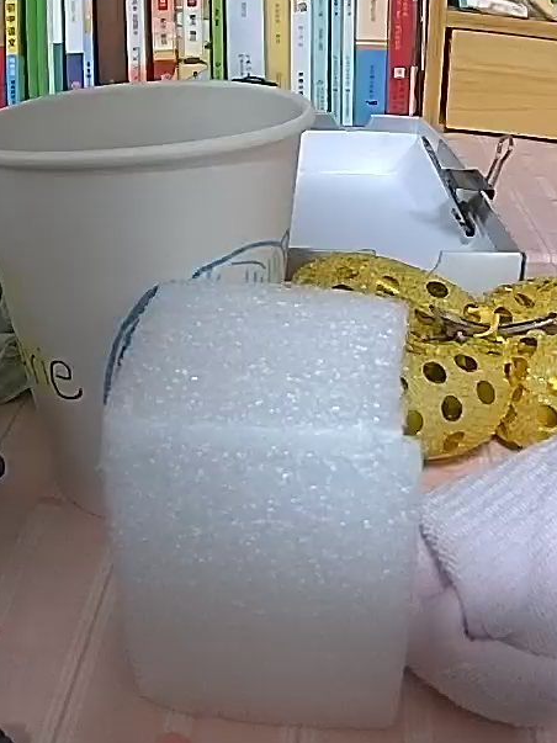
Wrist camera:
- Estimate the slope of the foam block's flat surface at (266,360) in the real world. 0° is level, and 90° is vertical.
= 8°
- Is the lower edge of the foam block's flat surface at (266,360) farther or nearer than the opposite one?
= Nearer
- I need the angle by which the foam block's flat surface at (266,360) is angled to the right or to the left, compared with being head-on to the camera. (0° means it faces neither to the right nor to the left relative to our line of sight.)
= Left by 1°
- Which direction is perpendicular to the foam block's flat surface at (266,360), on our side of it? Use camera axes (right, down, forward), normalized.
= [0.00, -0.81, -0.58]
